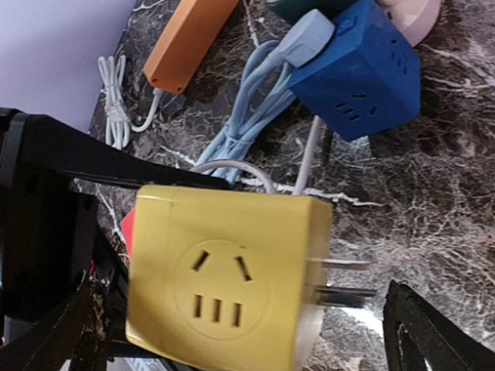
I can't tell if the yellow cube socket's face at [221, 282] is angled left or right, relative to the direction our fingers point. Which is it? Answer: Left.
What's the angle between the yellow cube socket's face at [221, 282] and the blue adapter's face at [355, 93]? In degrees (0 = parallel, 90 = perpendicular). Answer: 65 degrees.
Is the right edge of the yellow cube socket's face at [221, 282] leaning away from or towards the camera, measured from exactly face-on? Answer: Towards.
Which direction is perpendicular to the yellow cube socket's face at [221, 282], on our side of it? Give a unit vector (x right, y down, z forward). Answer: x=-0.35, y=-0.10, z=-0.93
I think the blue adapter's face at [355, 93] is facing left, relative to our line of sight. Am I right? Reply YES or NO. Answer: YES
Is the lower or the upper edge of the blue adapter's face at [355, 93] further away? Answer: Lower.
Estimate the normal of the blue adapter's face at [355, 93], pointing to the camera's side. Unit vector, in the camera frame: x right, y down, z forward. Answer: x=-0.34, y=0.84, z=-0.43
